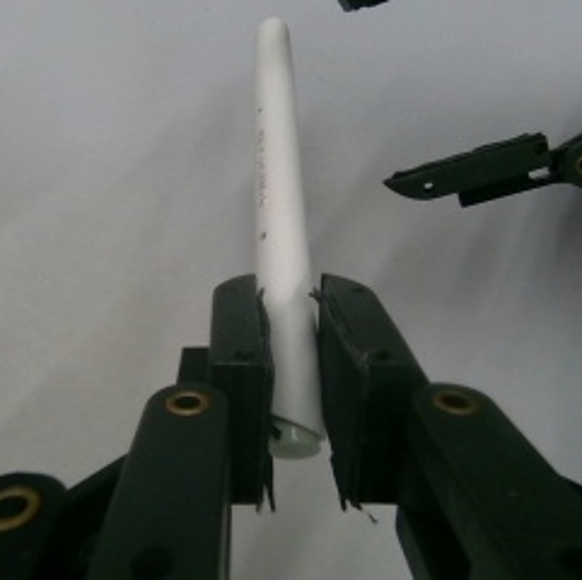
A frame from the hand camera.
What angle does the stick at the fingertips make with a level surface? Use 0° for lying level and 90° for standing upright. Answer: 0 degrees
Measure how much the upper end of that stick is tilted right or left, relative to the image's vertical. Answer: Left by 3 degrees
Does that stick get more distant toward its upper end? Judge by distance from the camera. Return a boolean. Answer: True
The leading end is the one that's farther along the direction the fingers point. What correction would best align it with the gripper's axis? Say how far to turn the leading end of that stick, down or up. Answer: Turn it down by 40 degrees
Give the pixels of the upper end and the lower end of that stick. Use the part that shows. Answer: (x=269, y=18) and (x=295, y=458)
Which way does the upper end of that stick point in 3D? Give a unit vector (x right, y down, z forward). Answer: [-0.05, -0.84, 0.54]
